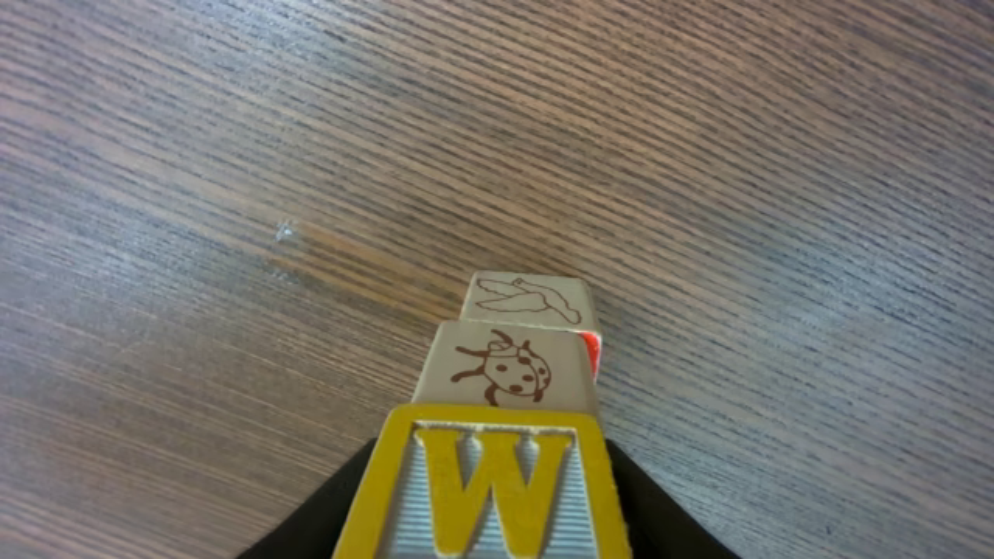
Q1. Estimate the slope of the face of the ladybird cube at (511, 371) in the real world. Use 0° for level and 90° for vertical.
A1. 86 deg.

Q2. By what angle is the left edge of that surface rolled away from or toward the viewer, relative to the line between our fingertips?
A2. Toward by 2 deg.

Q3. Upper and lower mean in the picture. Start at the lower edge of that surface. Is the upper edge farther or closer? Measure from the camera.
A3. Farther.

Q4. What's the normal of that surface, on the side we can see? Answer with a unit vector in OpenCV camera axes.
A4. [0.04, -0.90, -0.43]

